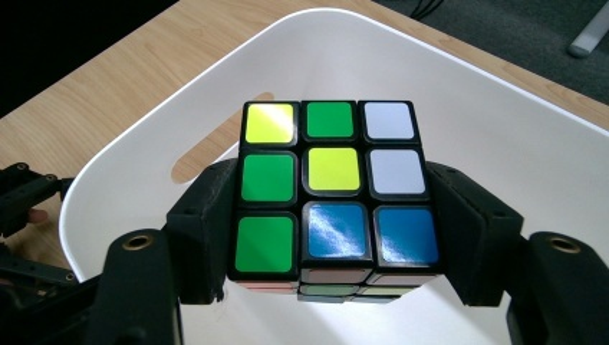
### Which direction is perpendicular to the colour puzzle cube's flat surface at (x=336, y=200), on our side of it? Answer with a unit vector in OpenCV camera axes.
(-0.02, -0.46, -0.89)

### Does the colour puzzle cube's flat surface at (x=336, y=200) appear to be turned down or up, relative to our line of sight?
Up

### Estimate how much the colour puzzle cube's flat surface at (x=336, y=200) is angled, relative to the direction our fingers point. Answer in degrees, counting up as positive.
45

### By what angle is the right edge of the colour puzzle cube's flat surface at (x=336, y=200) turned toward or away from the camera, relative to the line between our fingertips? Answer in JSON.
{"direction": "toward", "degrees": 2}

